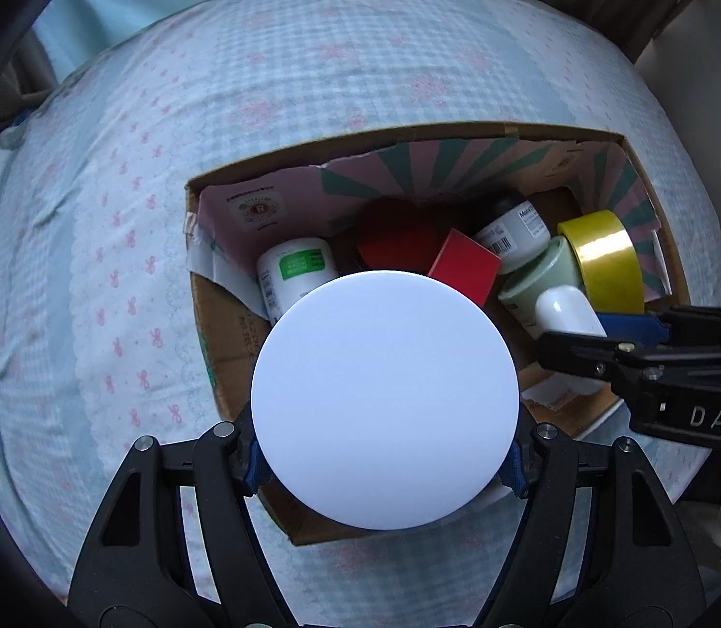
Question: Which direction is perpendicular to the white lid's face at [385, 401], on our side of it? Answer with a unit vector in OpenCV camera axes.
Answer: x=-0.05, y=-0.25, z=-0.97

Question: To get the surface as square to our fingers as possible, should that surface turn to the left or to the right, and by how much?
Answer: Turn it to the left by 2°

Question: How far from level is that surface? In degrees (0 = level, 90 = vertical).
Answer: 10°

